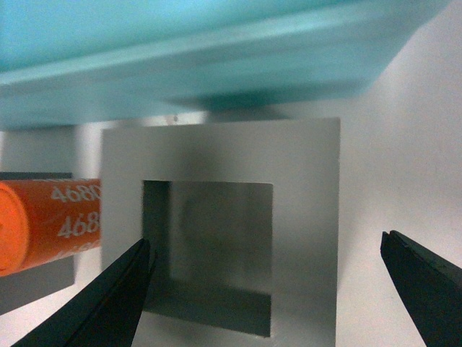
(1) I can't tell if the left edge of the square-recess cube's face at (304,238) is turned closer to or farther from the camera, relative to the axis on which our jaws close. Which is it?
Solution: farther from the camera
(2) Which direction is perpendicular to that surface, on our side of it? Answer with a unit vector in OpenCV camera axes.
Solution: x=-0.32, y=-0.06, z=-0.95
